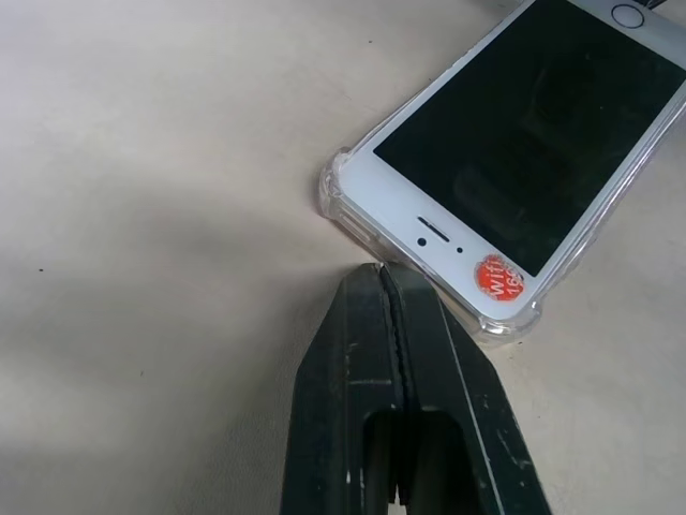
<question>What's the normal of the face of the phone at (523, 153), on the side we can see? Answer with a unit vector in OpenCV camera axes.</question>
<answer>[0.07, -0.37, -0.93]</answer>
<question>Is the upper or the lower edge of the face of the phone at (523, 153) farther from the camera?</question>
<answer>The upper edge.</answer>
